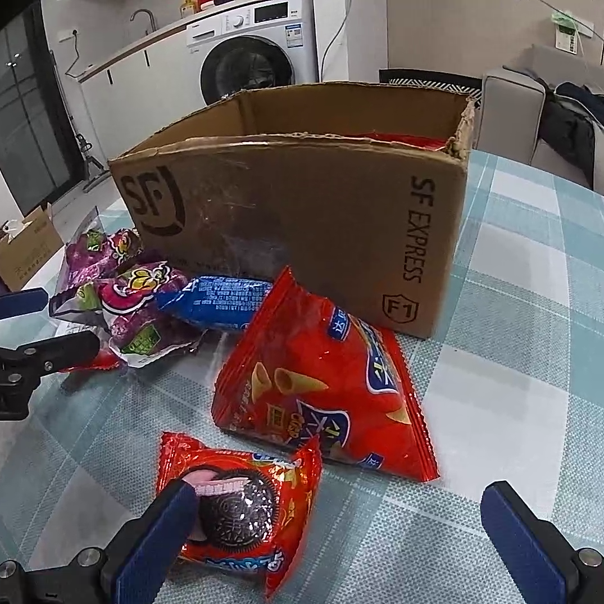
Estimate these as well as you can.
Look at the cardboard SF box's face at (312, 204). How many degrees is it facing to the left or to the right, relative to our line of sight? 29° left
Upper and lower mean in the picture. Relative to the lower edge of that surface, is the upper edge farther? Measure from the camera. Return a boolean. False
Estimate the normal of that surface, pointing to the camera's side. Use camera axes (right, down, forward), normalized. (-0.43, 0.68, -0.60)
